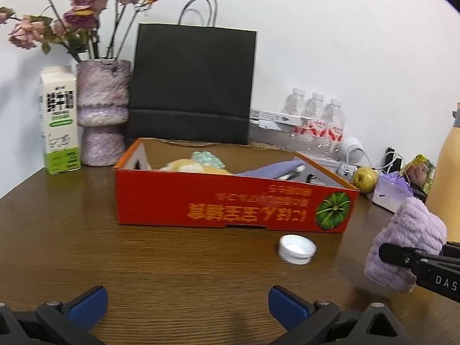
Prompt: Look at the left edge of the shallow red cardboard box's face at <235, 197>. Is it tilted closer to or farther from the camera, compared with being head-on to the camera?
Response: closer

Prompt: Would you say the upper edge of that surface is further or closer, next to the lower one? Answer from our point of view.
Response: closer

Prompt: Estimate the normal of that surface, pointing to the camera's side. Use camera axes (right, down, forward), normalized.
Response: [0.19, 0.33, -0.92]

